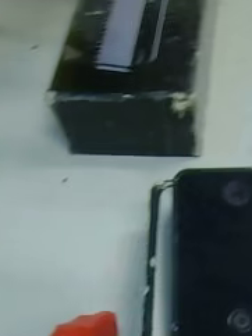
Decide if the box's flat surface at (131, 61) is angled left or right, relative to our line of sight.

left

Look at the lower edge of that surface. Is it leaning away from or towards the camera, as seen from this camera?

towards

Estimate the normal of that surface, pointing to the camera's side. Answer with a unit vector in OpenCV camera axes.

(-0.19, -0.68, -0.70)

